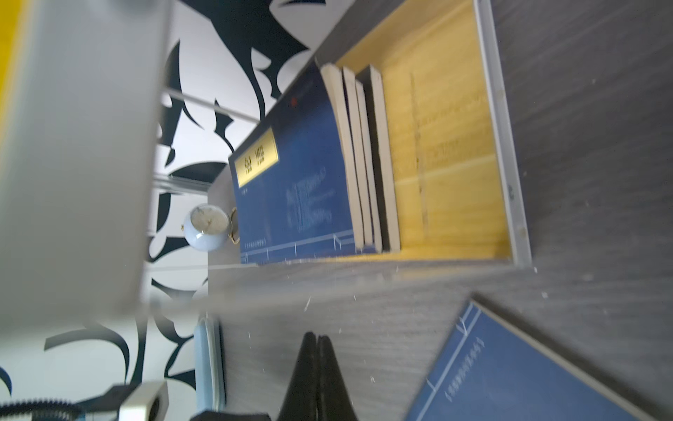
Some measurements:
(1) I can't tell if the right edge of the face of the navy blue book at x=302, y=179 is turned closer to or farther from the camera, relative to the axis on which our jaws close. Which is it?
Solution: closer to the camera
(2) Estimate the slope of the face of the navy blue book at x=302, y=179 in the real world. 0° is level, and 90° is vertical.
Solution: 8 degrees
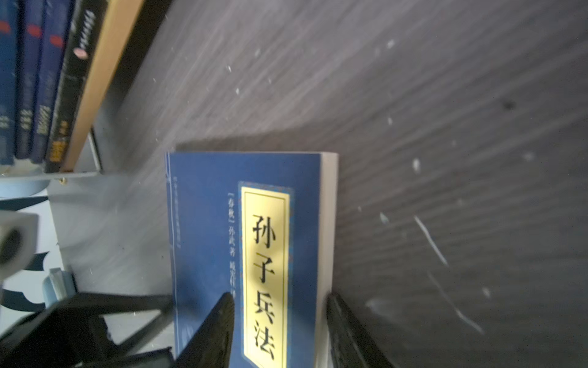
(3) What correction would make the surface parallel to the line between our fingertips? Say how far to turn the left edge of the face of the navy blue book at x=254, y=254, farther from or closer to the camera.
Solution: turn it closer to the camera by 37 degrees
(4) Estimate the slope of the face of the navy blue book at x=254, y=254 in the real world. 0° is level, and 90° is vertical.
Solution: 1 degree
